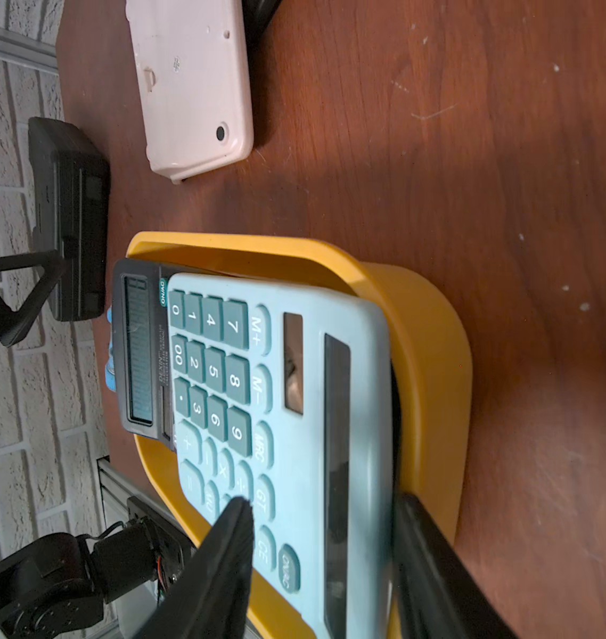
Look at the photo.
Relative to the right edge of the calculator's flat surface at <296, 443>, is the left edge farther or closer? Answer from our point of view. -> Farther
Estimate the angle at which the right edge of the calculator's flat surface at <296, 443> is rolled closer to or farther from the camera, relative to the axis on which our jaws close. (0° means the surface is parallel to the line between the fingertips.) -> Closer to the camera by 46 degrees
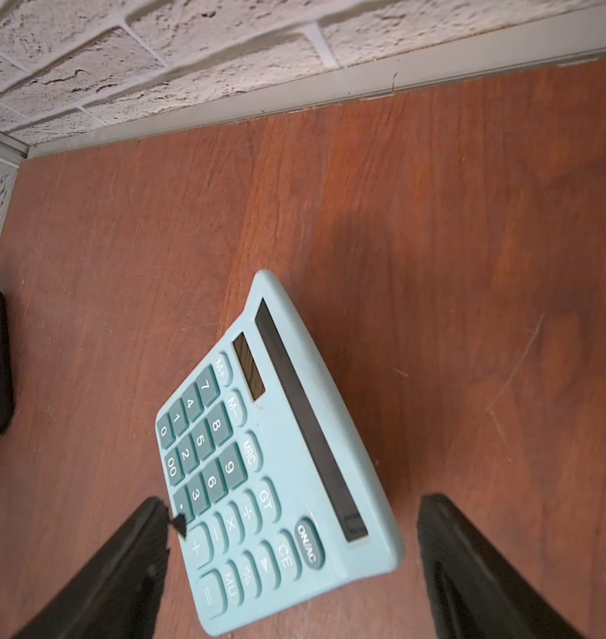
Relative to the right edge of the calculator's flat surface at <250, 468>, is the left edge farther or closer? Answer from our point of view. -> Farther
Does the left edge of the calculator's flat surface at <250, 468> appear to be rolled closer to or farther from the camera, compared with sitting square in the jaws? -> Farther from the camera
